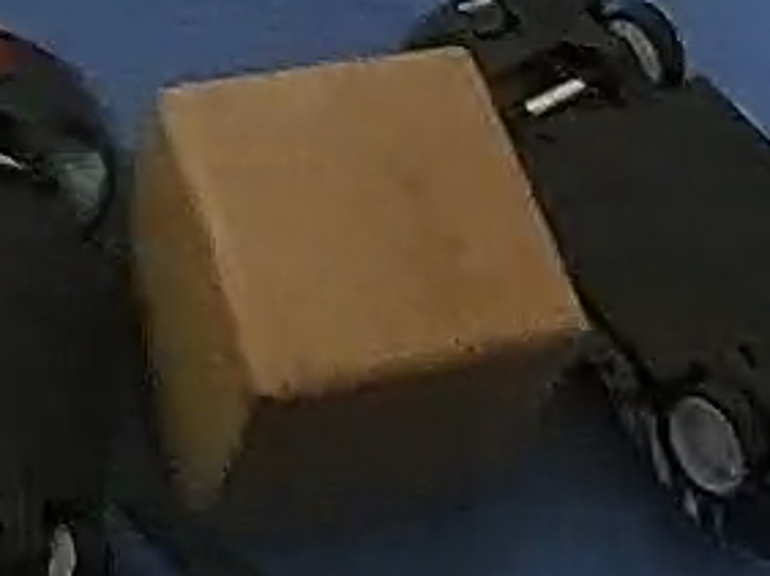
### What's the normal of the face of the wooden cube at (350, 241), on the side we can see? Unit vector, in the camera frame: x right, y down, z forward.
[0.28, -0.52, -0.81]

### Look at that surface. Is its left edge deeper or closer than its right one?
closer

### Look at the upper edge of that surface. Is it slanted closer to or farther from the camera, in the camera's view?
farther

